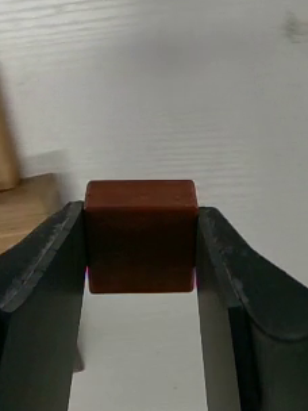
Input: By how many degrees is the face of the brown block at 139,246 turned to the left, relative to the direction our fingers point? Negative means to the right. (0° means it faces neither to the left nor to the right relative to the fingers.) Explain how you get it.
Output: Normal (right, down, forward): [0.03, 0.50, -0.87]
Fingers: [0.01, -0.83, 0.56]
Result: -3
